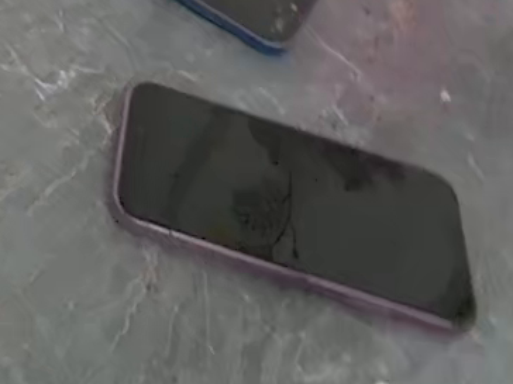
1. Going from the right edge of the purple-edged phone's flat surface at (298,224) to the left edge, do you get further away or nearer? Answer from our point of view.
Nearer
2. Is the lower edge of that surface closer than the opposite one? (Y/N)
Y
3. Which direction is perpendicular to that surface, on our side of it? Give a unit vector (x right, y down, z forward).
x=0.36, y=-0.57, z=-0.74
